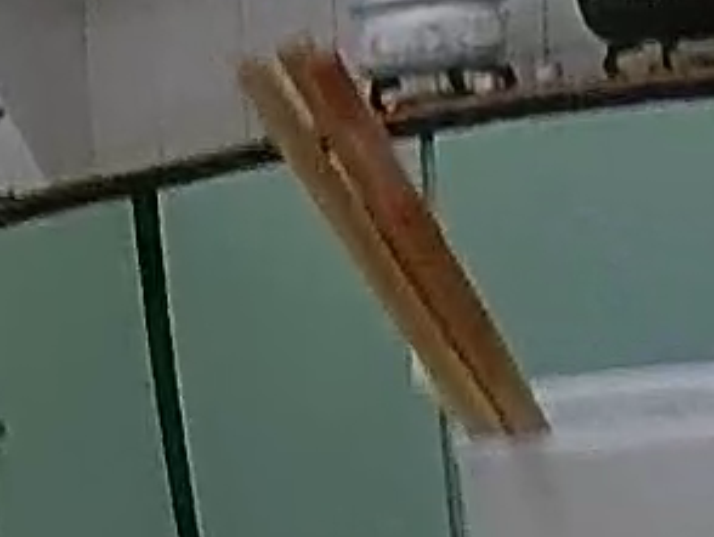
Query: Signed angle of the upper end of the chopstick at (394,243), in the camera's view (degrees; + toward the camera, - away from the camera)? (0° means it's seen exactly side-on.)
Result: 18
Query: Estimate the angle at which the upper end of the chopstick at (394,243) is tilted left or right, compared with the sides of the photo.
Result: 31 deg left
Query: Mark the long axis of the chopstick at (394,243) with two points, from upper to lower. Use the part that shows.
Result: (274,43) and (517,448)
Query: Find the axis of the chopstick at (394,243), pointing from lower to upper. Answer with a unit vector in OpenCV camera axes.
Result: [-0.51, -0.81, -0.30]
